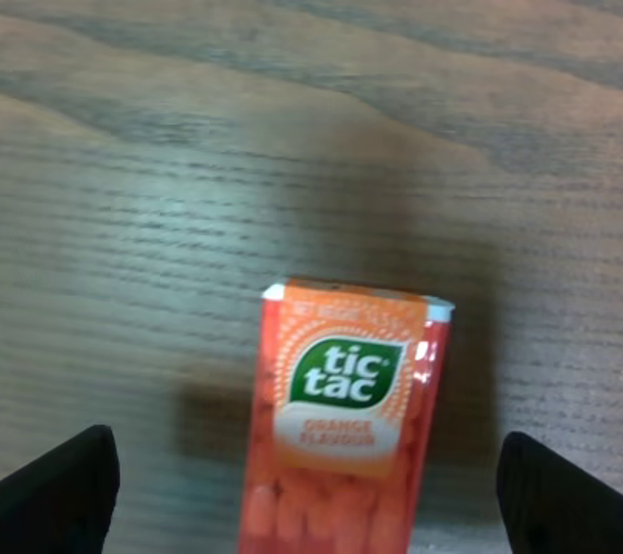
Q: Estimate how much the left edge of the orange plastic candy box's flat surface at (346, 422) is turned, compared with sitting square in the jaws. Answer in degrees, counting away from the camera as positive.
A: 0
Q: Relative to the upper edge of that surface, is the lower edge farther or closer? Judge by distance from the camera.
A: Farther
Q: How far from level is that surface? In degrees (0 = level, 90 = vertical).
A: 3 deg
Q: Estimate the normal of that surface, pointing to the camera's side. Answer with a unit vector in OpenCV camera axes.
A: x=-0.04, y=0.12, z=-0.99
